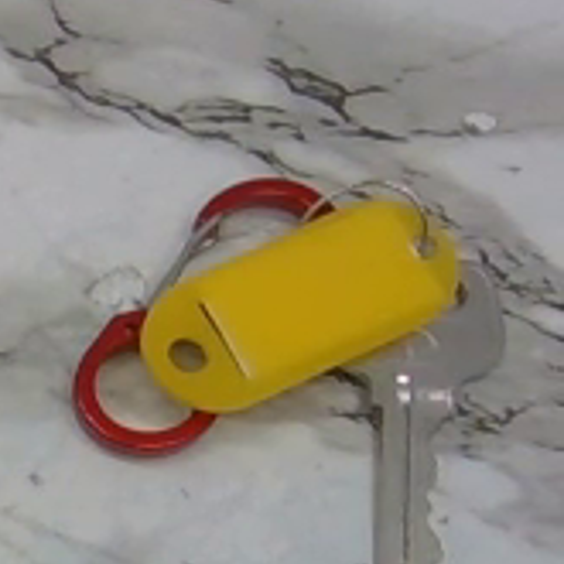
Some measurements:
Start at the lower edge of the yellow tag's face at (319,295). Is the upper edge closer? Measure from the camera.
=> No.
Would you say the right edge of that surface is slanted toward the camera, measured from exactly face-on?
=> No.
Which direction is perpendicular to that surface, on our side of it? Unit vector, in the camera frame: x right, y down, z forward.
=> (0.35, -0.45, -0.82)
